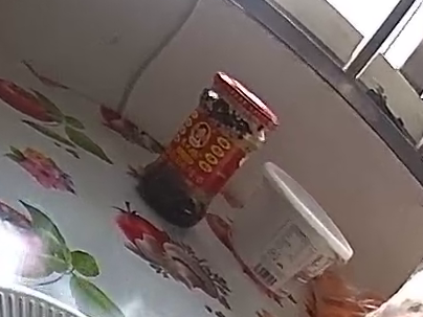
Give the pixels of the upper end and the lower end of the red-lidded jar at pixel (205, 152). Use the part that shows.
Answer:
(249, 90) and (159, 214)
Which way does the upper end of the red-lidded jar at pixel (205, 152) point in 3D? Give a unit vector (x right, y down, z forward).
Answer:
[0.61, -0.77, -0.19]
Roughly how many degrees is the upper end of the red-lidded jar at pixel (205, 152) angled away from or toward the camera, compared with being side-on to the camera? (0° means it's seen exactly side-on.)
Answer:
11 degrees toward
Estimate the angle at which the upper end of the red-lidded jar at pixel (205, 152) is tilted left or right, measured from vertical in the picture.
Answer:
36 degrees right
